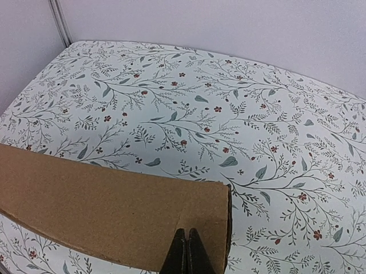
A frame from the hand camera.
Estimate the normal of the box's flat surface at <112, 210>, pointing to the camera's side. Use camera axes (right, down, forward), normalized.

[0.04, -0.73, -0.69]

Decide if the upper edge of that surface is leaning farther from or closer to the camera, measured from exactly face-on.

Farther from the camera.

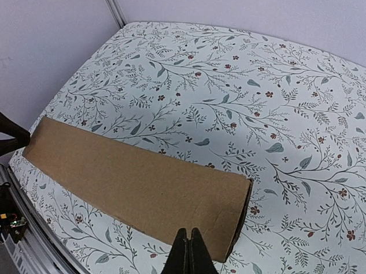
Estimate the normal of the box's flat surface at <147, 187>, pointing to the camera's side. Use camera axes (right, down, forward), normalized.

[-0.19, -0.52, -0.83]

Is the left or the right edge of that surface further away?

The left edge.

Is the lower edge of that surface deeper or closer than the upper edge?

Closer.

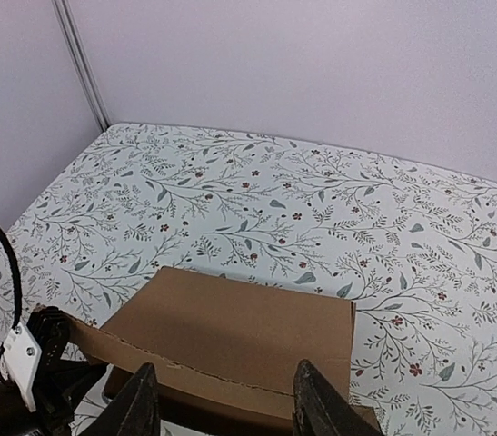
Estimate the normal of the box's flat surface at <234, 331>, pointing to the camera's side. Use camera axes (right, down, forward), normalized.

[0.07, -0.96, -0.27]

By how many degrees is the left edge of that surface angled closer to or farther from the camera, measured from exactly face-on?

Closer to the camera by 7 degrees.

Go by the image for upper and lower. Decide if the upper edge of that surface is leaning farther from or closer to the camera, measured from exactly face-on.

Farther from the camera.

